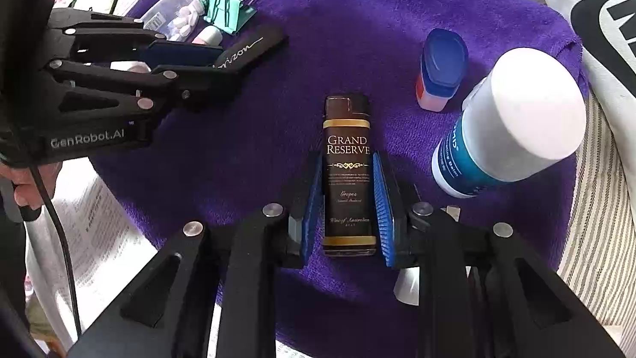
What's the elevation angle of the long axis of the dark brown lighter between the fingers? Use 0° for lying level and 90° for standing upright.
1°
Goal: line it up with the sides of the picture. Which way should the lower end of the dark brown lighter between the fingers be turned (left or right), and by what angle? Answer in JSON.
{"turn": "right", "degrees": 1}
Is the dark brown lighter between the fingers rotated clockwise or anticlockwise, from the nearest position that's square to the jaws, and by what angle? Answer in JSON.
{"direction": "clockwise", "degrees": 1}
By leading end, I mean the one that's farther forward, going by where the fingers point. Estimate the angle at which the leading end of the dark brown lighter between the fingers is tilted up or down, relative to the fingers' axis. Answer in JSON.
{"direction": "up", "degrees": 46}
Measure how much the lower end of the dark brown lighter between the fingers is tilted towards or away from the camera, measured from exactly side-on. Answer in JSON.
{"direction": "towards", "degrees": 12}
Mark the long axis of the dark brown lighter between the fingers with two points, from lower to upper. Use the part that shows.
x=347, y=256 and x=348, y=93
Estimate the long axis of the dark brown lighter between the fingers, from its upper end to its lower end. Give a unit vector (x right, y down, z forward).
(-0.05, 0.98, -0.17)
